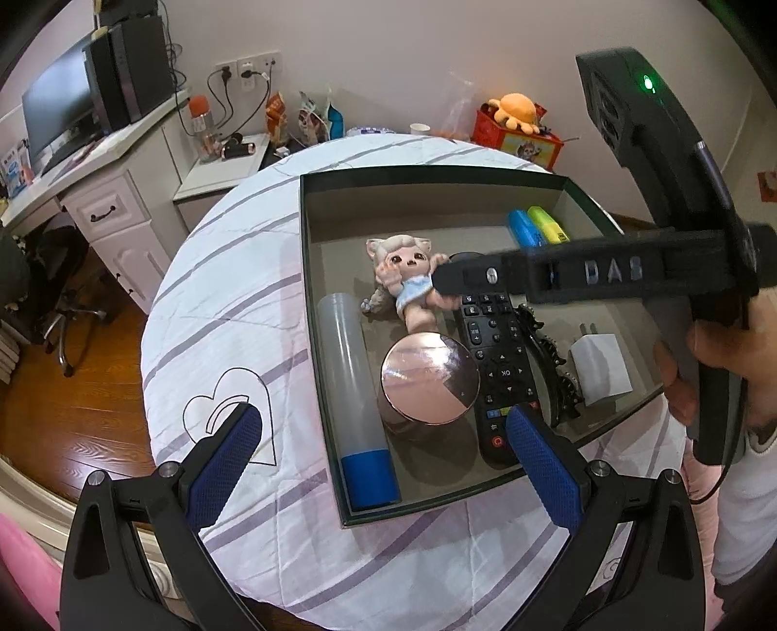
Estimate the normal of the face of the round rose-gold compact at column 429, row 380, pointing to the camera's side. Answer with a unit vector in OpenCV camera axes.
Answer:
x=0.09, y=-0.52, z=-0.85
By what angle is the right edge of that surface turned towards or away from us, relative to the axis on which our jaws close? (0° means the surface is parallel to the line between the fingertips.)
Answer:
away by 3°
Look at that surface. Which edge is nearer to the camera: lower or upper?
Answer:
lower
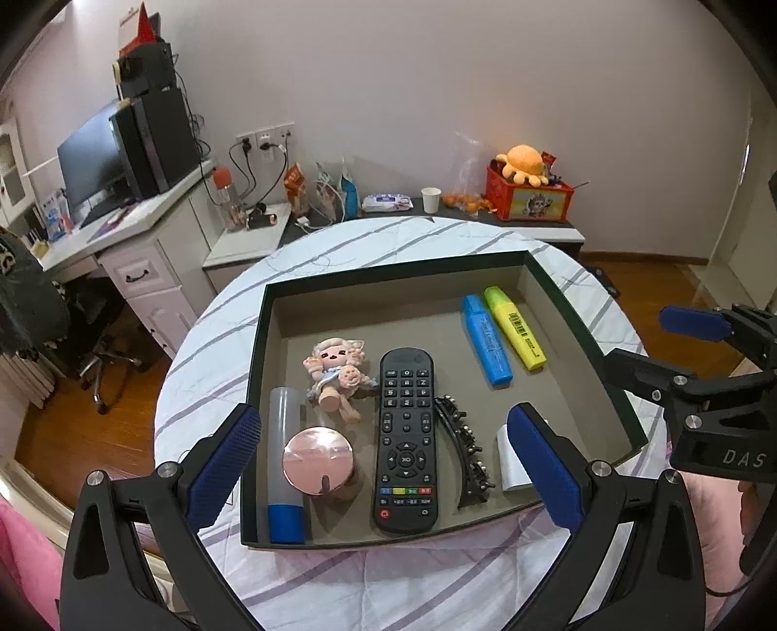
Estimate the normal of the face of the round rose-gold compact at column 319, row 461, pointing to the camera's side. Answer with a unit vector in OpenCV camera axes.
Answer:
x=-0.03, y=-0.67, z=-0.74
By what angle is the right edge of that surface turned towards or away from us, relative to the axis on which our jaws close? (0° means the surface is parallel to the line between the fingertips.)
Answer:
towards by 3°
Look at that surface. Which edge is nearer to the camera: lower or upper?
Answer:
lower
